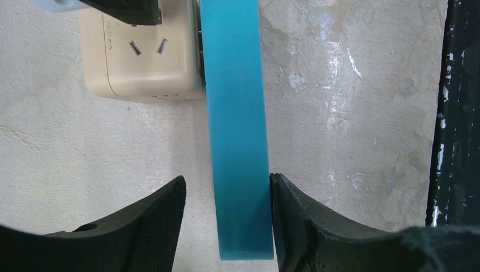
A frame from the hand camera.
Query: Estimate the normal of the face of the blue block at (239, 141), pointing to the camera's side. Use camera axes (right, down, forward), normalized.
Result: (0.03, 0.05, -1.00)
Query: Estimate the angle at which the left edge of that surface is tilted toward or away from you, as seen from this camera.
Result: toward me by 1 degree
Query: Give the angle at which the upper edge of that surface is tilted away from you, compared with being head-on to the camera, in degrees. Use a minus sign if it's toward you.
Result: -4
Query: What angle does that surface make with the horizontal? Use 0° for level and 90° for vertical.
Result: 4 degrees
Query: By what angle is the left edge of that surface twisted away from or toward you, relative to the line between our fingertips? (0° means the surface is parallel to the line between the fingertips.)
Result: toward me by 2 degrees
